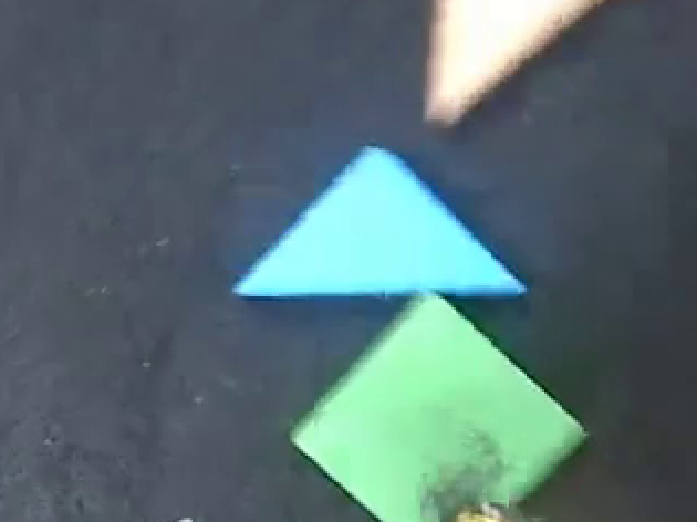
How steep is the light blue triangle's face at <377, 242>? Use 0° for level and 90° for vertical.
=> 2 deg
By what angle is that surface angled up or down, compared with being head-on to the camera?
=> 1 deg up
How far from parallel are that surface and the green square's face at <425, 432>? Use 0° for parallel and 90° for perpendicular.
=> 3 deg
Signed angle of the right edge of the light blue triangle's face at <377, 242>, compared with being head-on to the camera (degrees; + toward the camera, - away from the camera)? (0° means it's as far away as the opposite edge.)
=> -2
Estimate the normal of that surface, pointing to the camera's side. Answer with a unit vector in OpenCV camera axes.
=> [0.00, 0.00, -1.00]
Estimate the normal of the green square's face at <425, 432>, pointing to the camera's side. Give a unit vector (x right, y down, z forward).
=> [-0.02, 0.04, -1.00]
